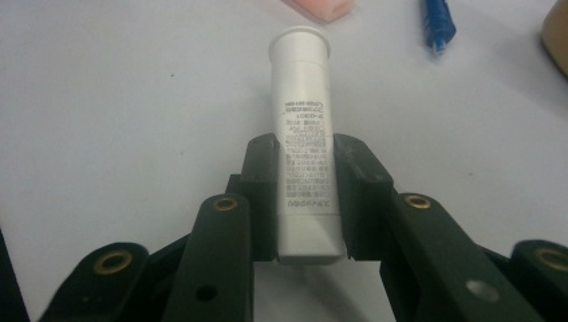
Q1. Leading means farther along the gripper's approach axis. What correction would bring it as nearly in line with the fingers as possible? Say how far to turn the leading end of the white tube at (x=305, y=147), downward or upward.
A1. turn it 50° down

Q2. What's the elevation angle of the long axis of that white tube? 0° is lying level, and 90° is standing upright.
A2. 9°

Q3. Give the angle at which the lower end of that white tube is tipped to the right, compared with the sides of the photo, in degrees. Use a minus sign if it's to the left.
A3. 3

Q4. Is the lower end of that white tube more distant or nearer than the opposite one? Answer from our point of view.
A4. nearer

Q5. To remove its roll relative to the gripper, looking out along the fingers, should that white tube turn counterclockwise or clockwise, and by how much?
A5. turn it 1° CW

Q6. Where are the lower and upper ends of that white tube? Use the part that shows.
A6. (x=311, y=263) and (x=299, y=27)

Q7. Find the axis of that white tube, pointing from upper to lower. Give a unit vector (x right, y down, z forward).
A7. [0.02, 0.93, -0.38]

